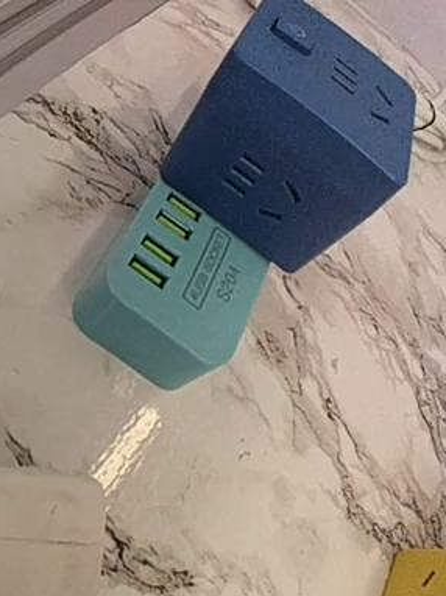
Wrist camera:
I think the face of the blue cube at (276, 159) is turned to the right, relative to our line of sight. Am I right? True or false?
false
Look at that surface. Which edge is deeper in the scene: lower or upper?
lower
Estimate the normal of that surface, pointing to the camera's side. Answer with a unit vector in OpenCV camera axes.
[-0.38, 0.72, -0.59]
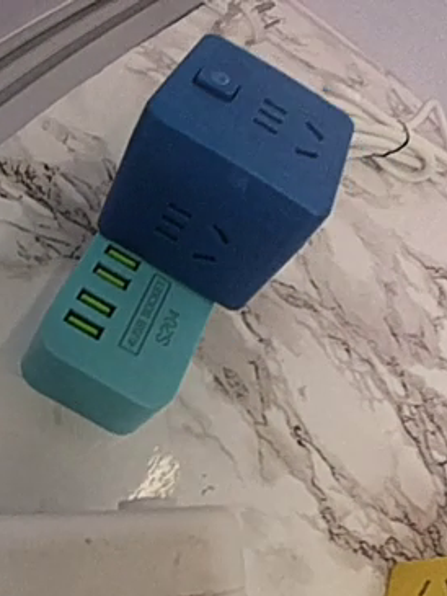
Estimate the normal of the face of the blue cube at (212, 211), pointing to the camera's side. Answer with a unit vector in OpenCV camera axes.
[-0.32, 0.71, -0.62]
